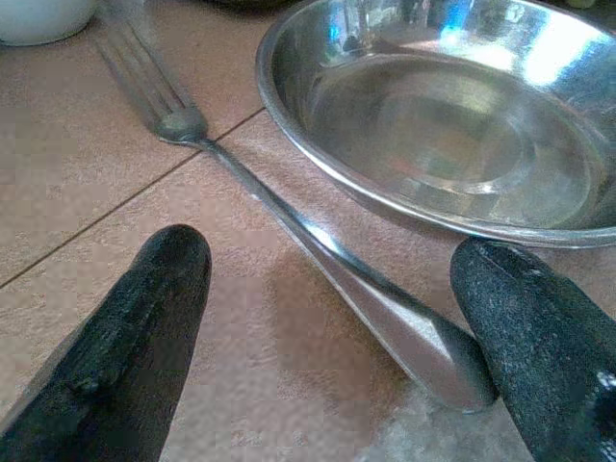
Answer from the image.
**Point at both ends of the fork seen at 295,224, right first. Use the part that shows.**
491,403 and 88,35

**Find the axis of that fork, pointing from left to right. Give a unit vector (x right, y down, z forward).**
[0.64, 0.58, -0.50]

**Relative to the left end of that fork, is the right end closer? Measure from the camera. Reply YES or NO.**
YES

